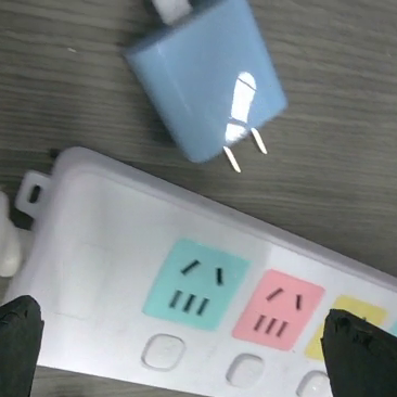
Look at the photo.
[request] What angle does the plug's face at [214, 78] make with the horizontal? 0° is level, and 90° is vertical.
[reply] 1°
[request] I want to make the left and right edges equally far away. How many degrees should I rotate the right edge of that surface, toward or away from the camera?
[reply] Turn it toward the camera by 21°
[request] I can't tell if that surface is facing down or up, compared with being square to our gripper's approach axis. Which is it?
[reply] Up
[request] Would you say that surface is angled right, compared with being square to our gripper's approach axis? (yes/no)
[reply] Yes
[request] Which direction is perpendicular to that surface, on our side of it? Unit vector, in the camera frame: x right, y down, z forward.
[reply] [0.32, 0.29, -0.90]
